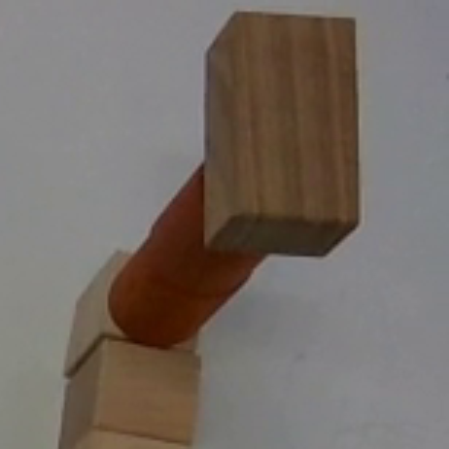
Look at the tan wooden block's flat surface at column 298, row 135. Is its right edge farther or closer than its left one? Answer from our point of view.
farther

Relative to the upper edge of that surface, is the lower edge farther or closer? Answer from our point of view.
closer

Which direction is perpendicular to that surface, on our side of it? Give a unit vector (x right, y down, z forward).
(0.41, -0.53, -0.74)

